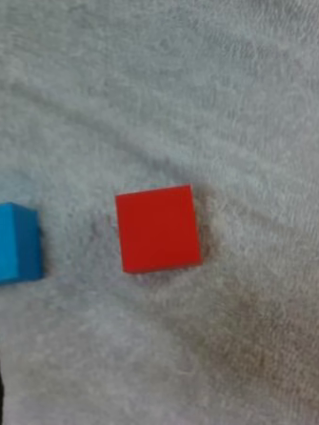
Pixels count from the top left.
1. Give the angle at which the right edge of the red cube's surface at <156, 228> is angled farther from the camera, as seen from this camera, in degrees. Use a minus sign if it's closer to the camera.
-2
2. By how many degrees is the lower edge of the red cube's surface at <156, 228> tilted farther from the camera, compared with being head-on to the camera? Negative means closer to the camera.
-6
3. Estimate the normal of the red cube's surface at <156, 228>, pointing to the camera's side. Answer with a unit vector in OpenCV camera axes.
x=-0.04, y=-0.13, z=-0.99
